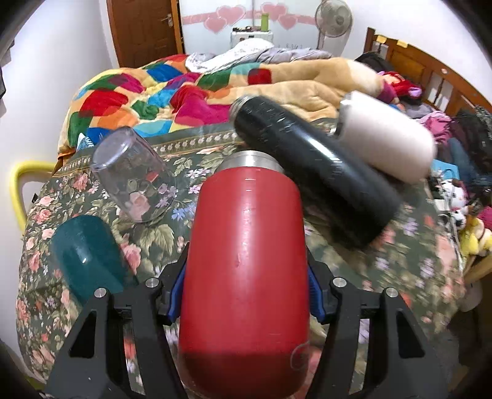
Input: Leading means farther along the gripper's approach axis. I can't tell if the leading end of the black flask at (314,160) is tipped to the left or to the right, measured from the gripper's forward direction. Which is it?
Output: To the left
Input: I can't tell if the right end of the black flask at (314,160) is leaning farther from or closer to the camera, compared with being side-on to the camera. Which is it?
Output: Closer to the camera
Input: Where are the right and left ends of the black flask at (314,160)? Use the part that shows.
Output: (384,228) and (234,101)
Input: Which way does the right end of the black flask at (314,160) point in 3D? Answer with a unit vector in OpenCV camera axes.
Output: (0.60, 0.68, -0.42)
